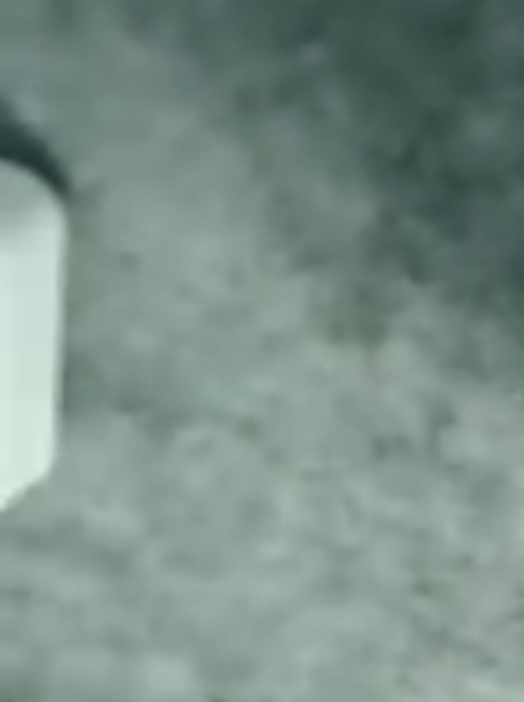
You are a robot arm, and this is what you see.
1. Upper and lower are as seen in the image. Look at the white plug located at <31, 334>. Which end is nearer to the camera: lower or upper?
the upper end
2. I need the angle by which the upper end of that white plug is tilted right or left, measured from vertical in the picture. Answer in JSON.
{"direction": "right", "degrees": 1}
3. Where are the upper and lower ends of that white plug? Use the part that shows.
<33, 164> and <29, 505>
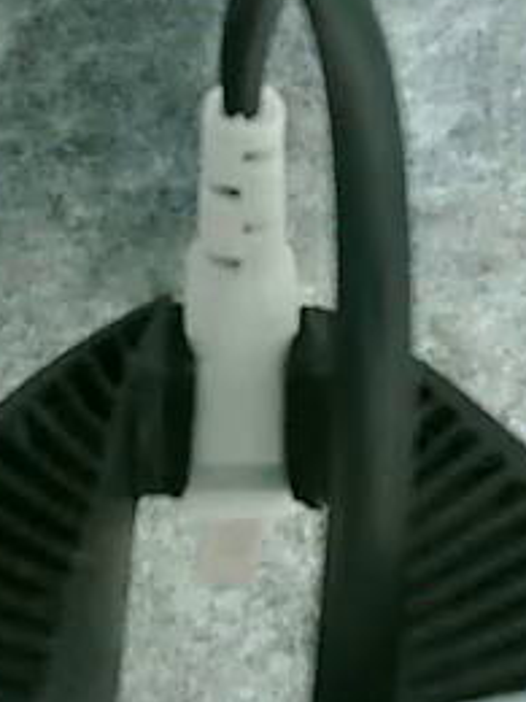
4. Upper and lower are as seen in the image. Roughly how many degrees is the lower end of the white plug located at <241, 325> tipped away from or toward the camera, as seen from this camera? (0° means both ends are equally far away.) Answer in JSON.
{"direction": "toward", "degrees": 1}
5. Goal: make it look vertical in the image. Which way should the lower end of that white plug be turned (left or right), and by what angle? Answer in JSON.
{"turn": "none", "degrees": 0}
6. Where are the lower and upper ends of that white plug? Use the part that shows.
<242, 581> and <239, 87>
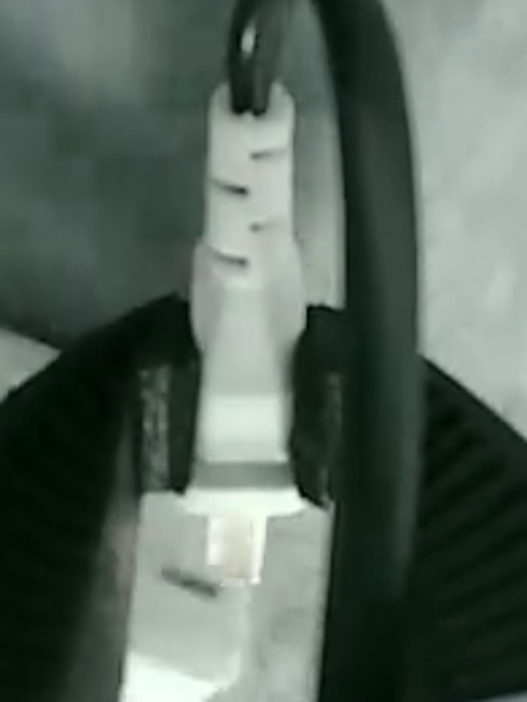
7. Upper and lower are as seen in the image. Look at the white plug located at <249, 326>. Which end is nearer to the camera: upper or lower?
the upper end
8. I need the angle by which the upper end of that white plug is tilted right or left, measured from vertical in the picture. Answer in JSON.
{"direction": "right", "degrees": 3}
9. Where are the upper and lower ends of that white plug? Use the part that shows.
<260, 88> and <237, 582>
